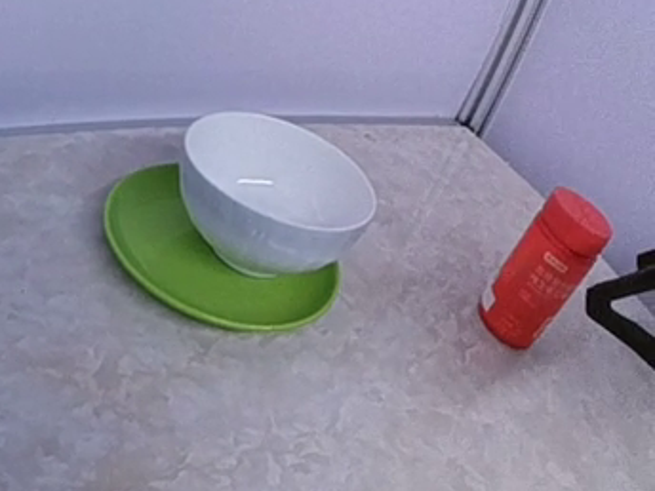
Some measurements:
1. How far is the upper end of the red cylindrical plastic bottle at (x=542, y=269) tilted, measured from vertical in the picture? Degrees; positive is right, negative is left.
35
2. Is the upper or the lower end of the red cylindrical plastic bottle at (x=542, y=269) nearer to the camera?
Upper.
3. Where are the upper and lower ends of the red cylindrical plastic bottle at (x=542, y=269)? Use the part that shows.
(x=587, y=200) and (x=495, y=335)
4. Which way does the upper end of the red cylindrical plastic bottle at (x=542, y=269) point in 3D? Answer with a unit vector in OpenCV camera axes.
[0.39, -0.75, -0.53]
